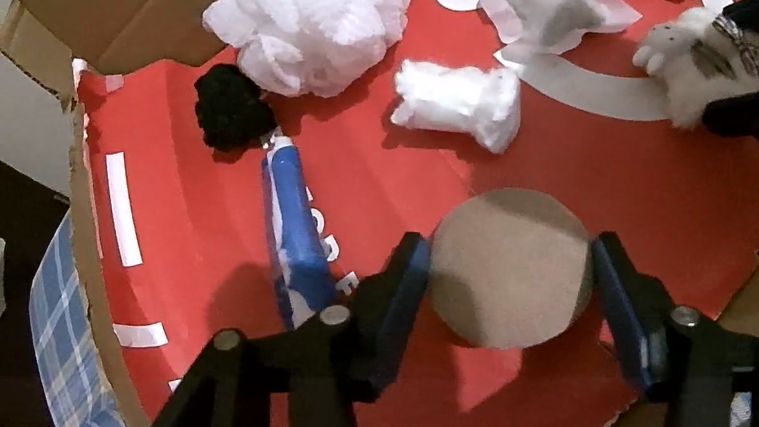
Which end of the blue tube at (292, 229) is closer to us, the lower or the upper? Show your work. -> Ends: upper (277, 132); lower (317, 324)
Axis, lower to upper (right, down, forward): (-0.26, -0.91, 0.31)
Result: Lower.
